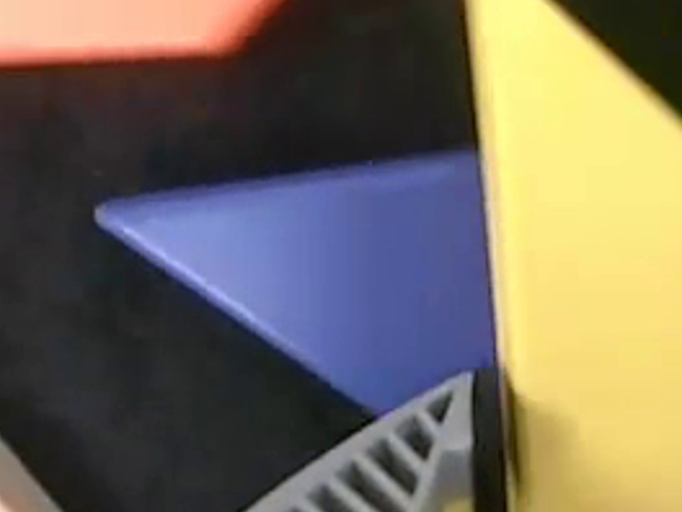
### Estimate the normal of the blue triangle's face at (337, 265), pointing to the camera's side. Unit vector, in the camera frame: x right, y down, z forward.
(-0.08, 0.12, -0.99)

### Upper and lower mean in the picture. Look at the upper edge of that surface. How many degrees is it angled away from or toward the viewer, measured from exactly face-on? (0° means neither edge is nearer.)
7 degrees toward.

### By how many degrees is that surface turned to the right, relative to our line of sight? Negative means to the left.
-5

